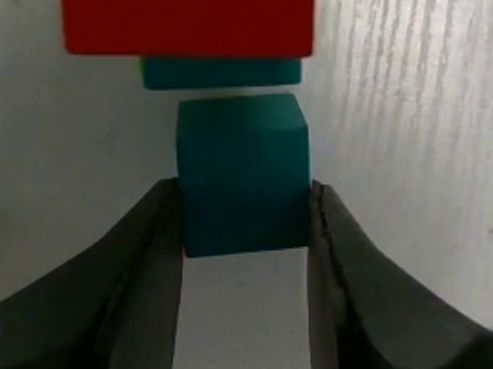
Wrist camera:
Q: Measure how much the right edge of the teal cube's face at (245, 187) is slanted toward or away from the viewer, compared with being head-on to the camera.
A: away from the viewer by 2°
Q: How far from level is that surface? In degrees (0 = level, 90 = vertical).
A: 4°
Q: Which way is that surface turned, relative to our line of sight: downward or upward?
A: downward
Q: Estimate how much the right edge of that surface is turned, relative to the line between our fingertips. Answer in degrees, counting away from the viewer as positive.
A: 5
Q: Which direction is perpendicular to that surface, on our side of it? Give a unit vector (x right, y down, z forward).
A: (0.04, 0.28, -0.96)
